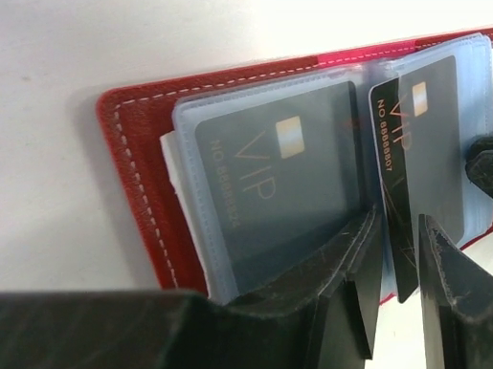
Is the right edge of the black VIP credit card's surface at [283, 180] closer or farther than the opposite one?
Farther
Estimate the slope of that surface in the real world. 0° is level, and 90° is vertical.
1 degree
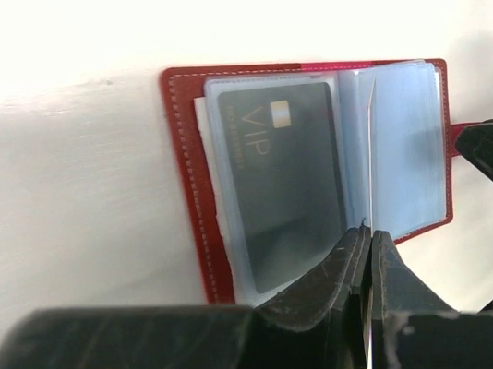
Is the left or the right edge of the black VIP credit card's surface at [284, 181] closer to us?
Left
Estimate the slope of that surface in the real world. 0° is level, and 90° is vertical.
3 degrees
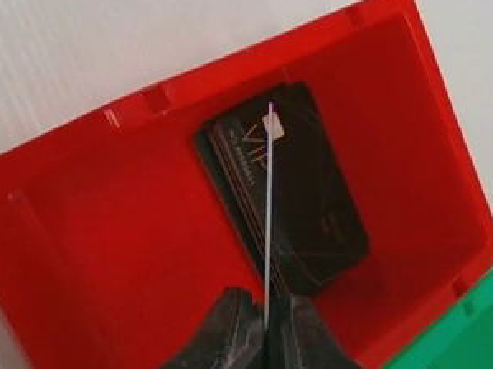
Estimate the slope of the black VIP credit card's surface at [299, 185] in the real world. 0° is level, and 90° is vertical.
2 degrees
